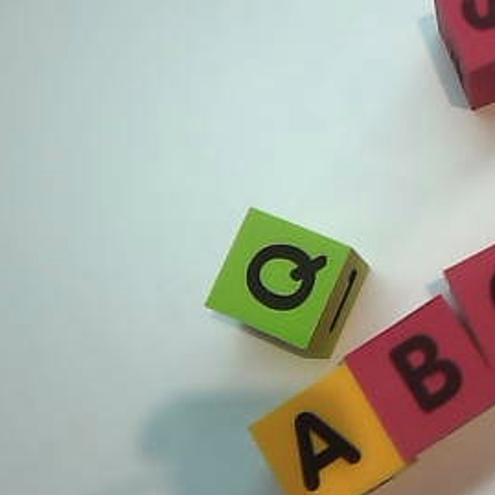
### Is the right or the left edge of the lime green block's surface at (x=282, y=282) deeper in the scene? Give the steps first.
Normal (right, down, forward): [-0.30, -0.19, -0.93]
Result: left

